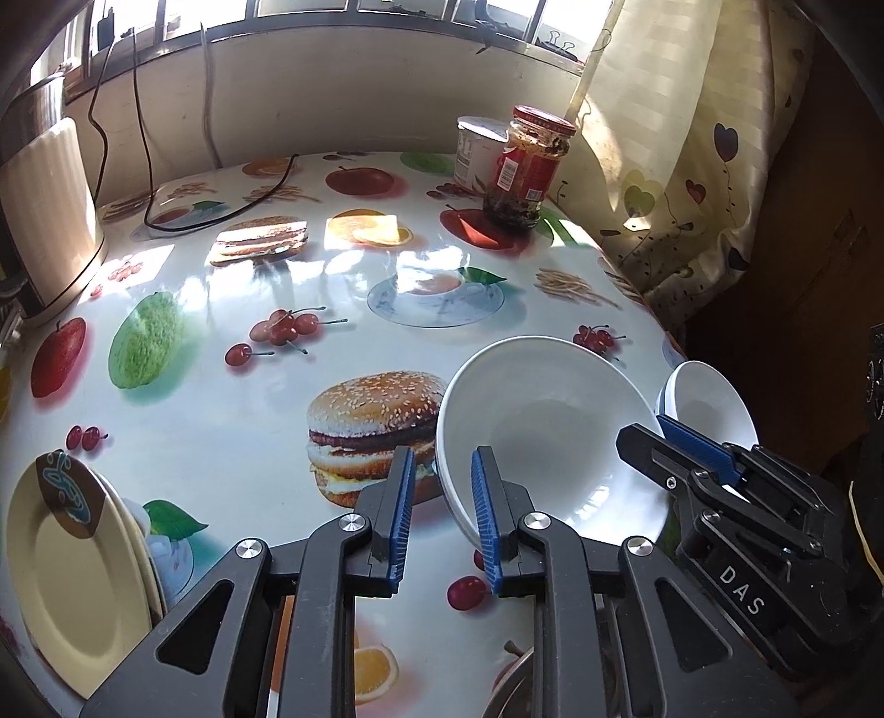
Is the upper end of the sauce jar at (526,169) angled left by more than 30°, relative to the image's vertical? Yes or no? No.
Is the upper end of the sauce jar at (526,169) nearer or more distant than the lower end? Nearer.
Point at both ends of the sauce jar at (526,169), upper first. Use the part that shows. (547,111) and (506,227)
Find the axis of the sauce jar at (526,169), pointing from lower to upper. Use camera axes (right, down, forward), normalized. [0.19, -0.60, -0.78]
